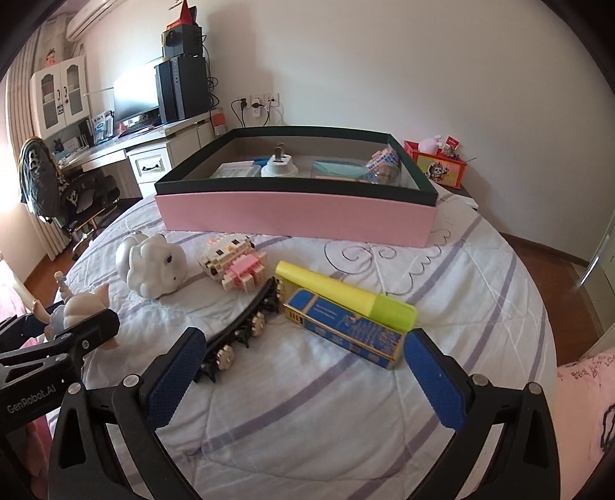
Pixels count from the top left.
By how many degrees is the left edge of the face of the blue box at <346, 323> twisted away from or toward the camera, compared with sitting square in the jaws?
away by 1°
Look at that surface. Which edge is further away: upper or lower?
upper
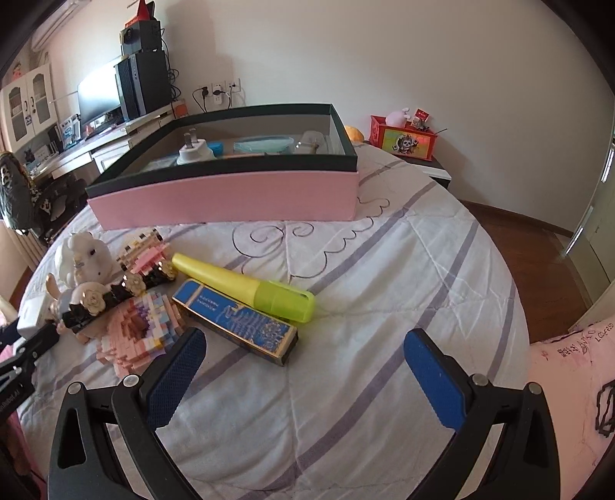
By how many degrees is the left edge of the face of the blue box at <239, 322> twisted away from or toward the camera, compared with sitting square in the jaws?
away by 2°
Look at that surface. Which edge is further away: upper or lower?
upper
